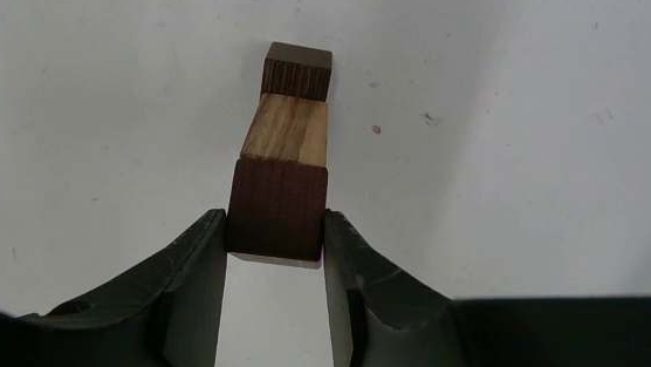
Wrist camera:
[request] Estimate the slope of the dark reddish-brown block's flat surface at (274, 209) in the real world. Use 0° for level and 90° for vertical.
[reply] 42 deg
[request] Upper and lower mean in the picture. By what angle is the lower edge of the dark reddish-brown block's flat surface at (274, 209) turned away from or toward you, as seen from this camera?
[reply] 7 deg toward me
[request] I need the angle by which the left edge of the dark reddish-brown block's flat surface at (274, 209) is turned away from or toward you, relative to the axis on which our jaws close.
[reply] 3 deg away from me
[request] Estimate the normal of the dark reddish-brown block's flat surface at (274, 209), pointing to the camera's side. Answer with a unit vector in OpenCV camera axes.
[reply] x=0.01, y=-0.17, z=-0.98
